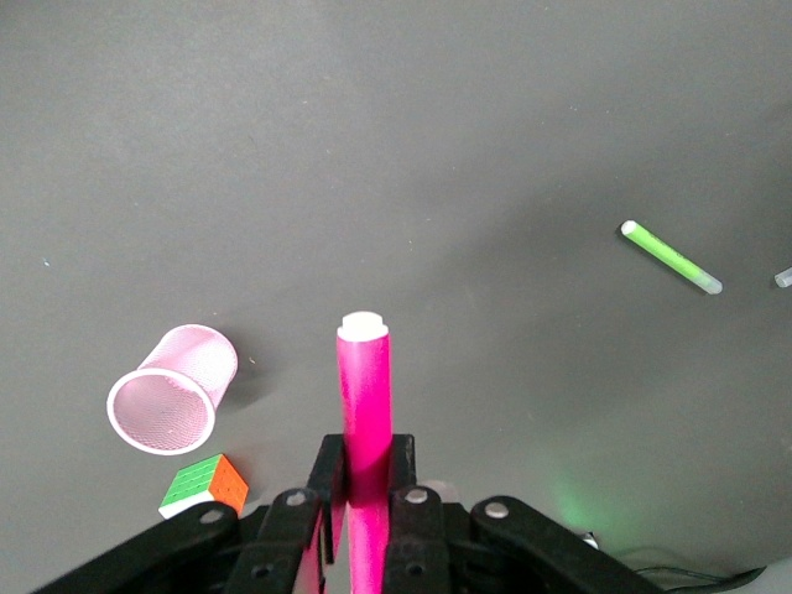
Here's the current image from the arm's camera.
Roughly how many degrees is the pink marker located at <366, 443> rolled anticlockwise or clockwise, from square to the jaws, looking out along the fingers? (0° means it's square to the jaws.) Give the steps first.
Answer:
Ends: lower <372, 593>; upper <361, 312>
Axis, upper to lower (right, down, forward): x=0.02, y=0.98, z=0.22
Fingers: x=0.01, y=-0.08, z=1.00
Result: 0°.
